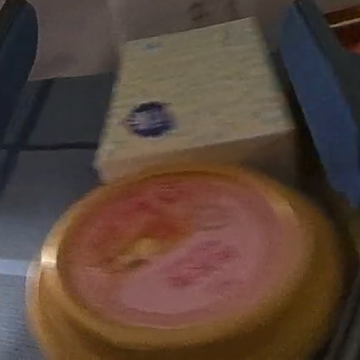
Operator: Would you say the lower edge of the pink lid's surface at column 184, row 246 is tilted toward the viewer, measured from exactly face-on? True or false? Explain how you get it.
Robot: Normal (right, down, forward): [-0.15, -0.71, -0.69]
Result: true
